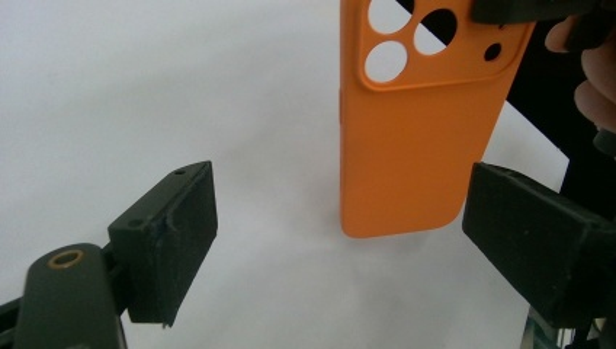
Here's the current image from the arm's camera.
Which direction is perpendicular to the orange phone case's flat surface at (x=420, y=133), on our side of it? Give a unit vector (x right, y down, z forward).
[0.12, 0.67, -0.73]

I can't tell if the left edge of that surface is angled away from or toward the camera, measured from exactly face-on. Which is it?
Toward the camera.

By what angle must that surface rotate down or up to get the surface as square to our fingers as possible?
Turn it up by 25 degrees.

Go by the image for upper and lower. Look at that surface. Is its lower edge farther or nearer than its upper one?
Farther.

